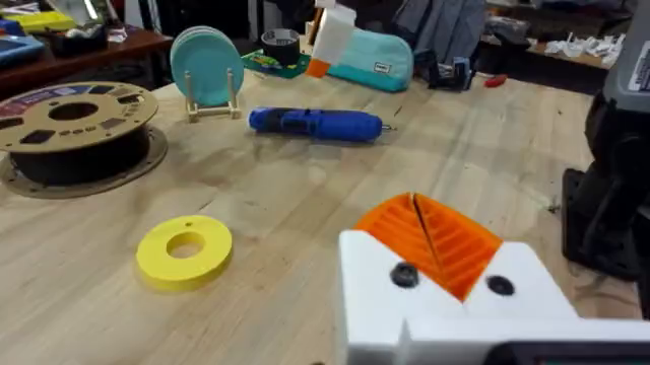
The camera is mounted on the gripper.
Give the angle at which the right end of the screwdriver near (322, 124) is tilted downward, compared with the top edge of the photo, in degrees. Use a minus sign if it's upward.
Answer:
5
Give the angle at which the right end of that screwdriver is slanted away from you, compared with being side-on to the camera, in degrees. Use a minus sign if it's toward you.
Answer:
-6
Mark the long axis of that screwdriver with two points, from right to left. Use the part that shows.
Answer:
(394, 130) and (249, 117)
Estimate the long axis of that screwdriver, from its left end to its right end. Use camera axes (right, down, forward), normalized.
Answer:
x=0.99, y=0.11, z=-0.08
